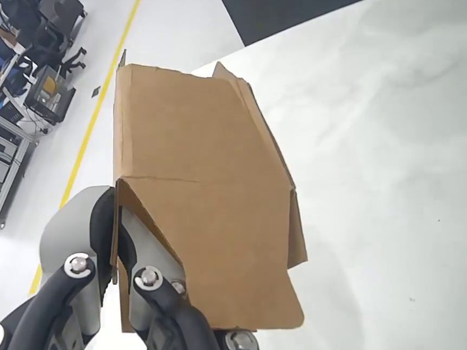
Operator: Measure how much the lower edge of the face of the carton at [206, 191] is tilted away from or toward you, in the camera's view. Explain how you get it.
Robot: Normal (right, down, forward): [0.43, -0.61, -0.67]
Result: 38 degrees toward
